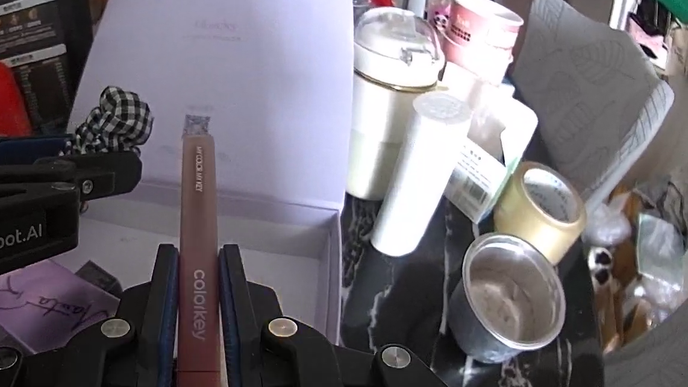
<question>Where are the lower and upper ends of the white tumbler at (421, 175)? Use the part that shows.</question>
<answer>(385, 253) and (449, 94)</answer>
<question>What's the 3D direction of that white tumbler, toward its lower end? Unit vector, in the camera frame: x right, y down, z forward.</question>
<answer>(-0.21, 0.73, 0.65)</answer>
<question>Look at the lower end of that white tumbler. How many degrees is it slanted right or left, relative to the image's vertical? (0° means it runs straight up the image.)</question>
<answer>22° left</answer>
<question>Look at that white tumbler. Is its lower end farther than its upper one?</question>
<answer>yep</answer>
